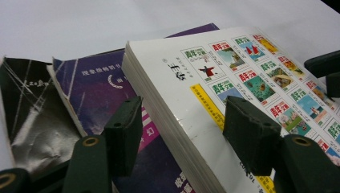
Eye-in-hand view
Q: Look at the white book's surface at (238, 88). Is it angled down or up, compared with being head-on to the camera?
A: Up
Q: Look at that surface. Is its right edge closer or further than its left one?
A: Further
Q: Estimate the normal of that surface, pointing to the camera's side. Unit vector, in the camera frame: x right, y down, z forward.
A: x=0.30, y=-0.54, z=-0.79
